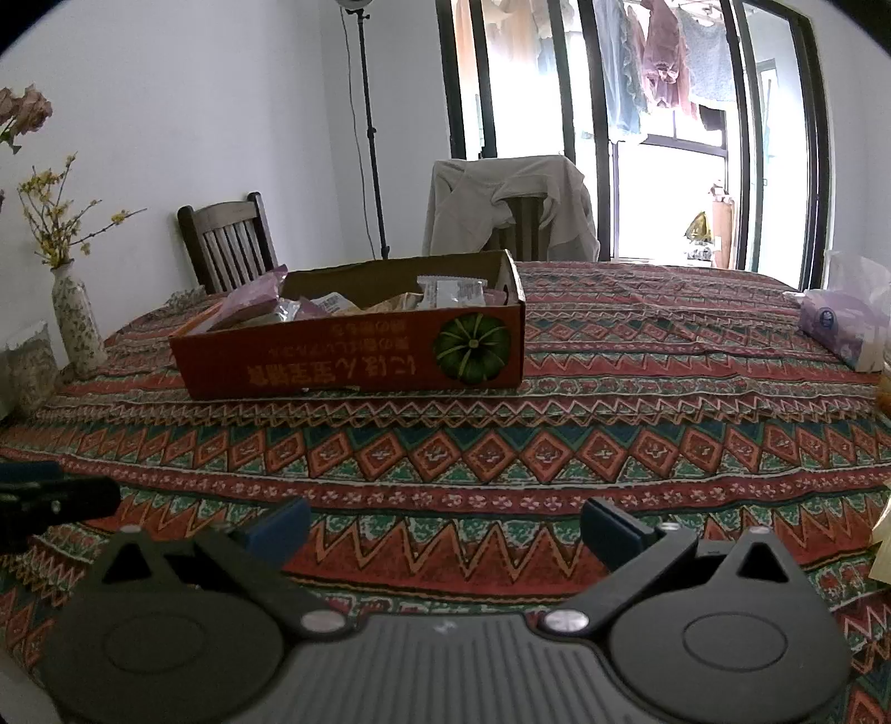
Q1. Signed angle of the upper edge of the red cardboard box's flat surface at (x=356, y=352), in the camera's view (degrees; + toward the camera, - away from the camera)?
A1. 28

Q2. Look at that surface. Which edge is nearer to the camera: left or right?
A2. Right.

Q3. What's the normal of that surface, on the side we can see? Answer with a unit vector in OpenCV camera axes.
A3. x=-0.08, y=0.47, z=-0.88

